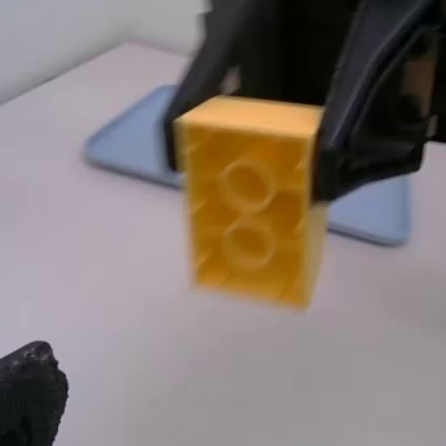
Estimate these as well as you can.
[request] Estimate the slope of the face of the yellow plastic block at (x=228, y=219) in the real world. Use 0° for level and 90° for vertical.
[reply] 88 degrees
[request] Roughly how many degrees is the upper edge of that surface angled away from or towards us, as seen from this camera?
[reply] Towards us by 28 degrees
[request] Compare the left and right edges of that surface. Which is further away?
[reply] The left edge
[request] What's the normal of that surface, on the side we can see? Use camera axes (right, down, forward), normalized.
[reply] x=-0.40, y=0.44, z=-0.80
